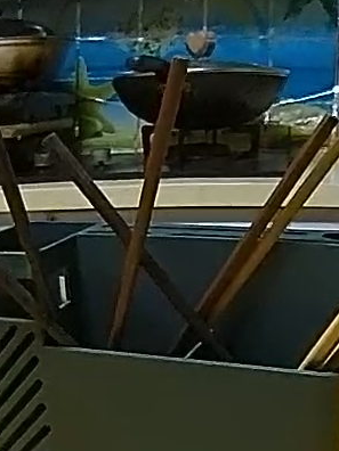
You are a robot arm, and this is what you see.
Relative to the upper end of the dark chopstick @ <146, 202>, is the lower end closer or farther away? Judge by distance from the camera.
Farther away
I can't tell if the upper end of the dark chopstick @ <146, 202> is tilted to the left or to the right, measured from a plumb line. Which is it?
Right
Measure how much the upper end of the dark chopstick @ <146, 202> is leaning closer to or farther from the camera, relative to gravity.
13° closer
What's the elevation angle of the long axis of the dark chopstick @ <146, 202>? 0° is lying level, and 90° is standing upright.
71°
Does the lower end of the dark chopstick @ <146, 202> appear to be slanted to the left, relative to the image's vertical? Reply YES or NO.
YES
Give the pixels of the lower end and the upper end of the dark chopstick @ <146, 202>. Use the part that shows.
<113, 348> and <182, 57>
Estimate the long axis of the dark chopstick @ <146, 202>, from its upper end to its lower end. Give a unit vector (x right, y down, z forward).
x=-0.22, y=0.90, z=0.37
